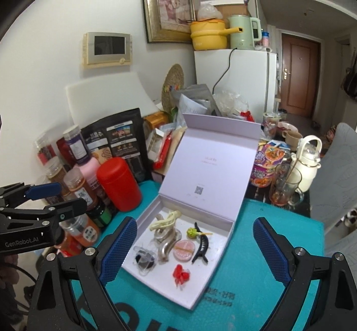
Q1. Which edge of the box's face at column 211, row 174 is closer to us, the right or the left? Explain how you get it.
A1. Normal (right, down, forward): [-0.40, -0.37, -0.84]
Result: the right edge

